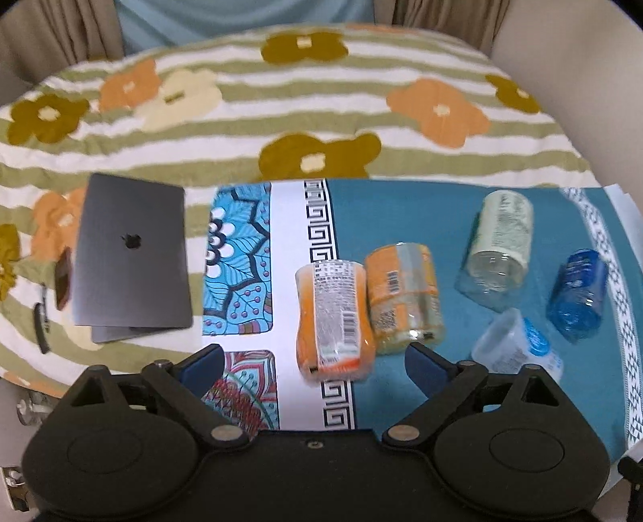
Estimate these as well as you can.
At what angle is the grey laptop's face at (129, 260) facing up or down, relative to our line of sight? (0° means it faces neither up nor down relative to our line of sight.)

up by 27 degrees

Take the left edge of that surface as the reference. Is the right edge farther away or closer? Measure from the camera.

farther away

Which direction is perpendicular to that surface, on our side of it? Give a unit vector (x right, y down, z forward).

[0.66, -0.43, -0.61]

